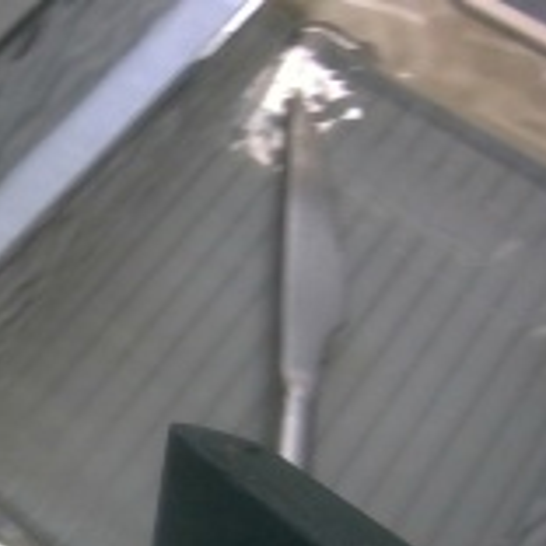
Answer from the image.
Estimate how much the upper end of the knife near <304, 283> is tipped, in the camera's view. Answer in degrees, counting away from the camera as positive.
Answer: 36
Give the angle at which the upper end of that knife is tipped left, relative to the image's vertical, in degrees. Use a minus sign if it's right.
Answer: 0
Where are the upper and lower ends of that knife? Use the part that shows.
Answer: <304, 91> and <303, 464>
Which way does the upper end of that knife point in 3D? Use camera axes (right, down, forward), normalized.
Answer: x=-0.02, y=-0.82, z=0.57
